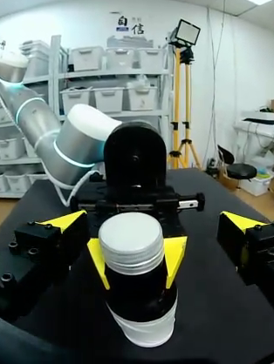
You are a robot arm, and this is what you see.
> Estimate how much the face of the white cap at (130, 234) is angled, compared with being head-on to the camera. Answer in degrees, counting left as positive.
4
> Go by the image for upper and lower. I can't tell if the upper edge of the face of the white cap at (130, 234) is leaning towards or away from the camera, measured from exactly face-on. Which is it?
Away from the camera.
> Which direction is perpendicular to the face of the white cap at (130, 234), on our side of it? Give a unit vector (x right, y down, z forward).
(-0.02, -0.88, -0.47)
